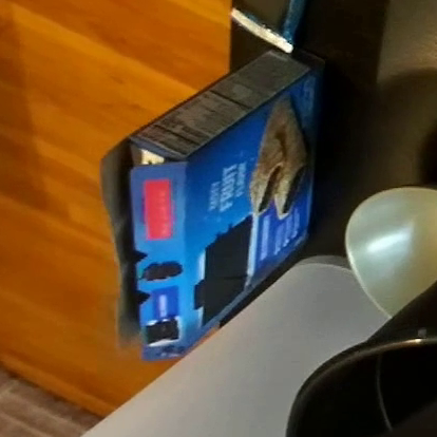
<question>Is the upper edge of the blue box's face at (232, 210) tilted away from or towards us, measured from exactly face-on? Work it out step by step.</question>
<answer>Normal (right, down, forward): x=0.77, y=0.43, z=-0.47
Result: towards us</answer>
